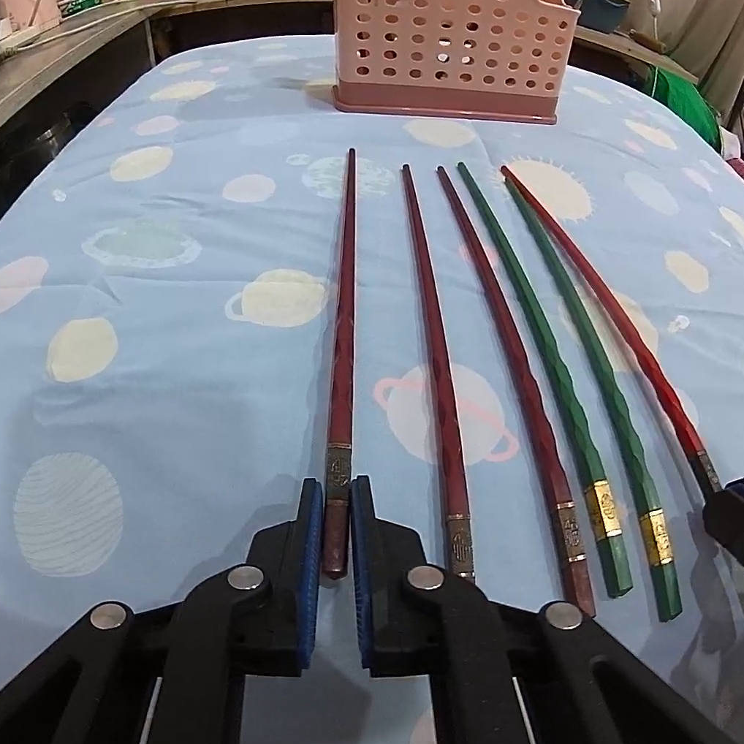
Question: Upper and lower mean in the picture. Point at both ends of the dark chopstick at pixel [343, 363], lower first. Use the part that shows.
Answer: [333, 577] and [351, 148]

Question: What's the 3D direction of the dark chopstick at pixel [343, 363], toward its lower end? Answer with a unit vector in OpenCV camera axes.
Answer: x=0.00, y=0.81, z=-0.59

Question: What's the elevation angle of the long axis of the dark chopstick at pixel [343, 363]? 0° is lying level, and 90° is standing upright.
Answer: 2°

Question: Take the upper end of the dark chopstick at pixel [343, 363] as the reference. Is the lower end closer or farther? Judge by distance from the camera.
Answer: Closer

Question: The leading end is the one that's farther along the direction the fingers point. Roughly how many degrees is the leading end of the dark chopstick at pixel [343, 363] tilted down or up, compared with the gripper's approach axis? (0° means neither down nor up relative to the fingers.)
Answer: 39° up

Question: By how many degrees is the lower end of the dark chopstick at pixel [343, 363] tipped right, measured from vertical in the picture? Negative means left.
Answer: -2

